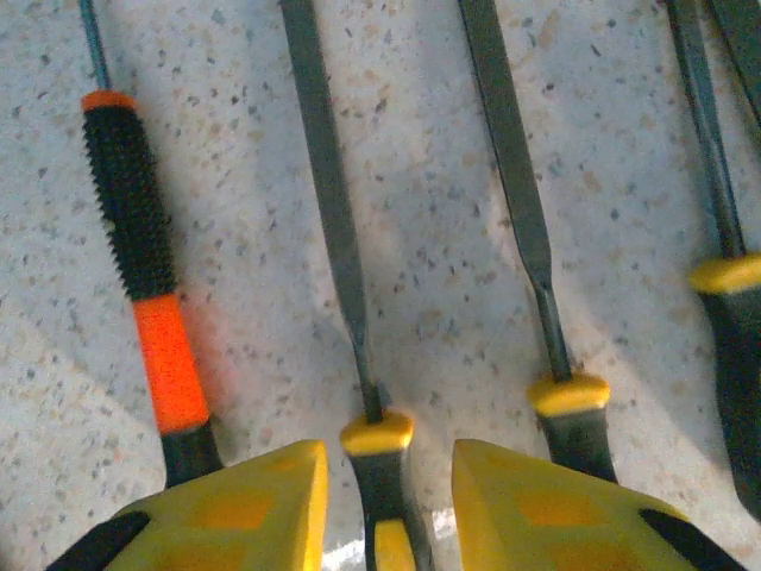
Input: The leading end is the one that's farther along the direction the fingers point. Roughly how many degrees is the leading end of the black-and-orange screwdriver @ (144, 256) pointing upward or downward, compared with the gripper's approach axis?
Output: upward by 70 degrees
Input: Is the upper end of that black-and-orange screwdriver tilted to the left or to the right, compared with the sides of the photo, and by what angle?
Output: to the left by 14 degrees
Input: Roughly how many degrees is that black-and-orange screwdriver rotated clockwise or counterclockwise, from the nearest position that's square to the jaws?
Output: counterclockwise by 11 degrees
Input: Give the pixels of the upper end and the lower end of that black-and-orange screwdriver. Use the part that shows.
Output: (83, 0) and (198, 476)
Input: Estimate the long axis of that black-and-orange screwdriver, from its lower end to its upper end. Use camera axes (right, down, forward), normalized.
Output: x=-0.19, y=-0.98, z=-0.09
